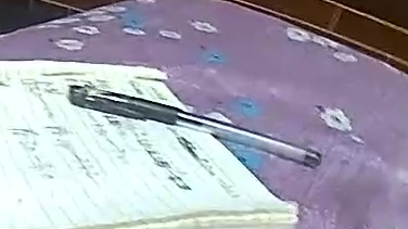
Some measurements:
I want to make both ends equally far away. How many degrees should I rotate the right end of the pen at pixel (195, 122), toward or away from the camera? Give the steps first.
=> Ends: right (321, 161); left (68, 93)
Axis, left to right (right, down, forward): [0.95, 0.30, 0.08]
Result: Turn it 5° toward the camera.
